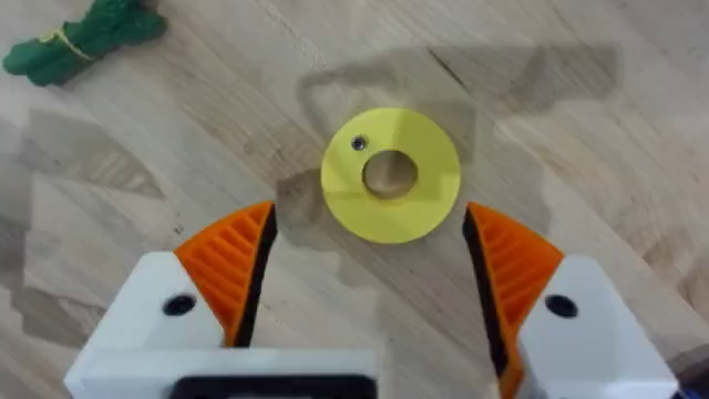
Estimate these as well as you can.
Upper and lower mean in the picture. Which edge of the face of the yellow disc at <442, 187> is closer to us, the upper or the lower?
The upper edge
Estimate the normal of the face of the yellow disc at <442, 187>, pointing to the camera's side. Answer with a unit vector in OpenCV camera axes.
[-0.09, 0.28, -0.96]
